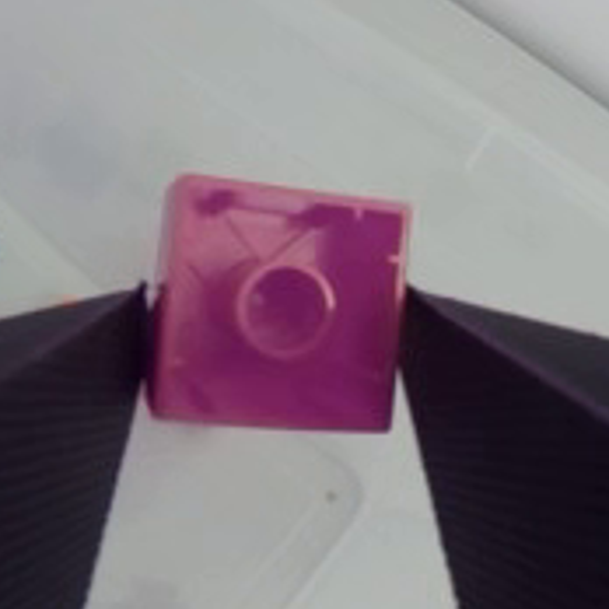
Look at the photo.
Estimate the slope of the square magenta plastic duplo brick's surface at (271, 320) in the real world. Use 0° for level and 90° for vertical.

31°

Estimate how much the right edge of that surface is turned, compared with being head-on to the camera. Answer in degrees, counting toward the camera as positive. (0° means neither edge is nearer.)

-4

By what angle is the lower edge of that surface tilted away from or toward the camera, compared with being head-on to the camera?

4° away from the camera

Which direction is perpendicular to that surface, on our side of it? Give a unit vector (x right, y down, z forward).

[0.11, 0.05, -0.99]

